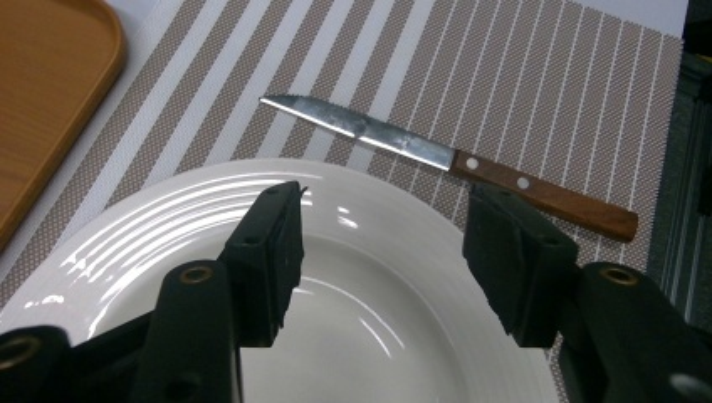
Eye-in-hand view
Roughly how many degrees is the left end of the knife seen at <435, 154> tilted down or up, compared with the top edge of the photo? Up by 20 deg.
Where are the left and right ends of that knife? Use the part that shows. <263, 90> and <637, 229>
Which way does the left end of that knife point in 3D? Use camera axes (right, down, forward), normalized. x=-0.93, y=-0.36, z=0.10
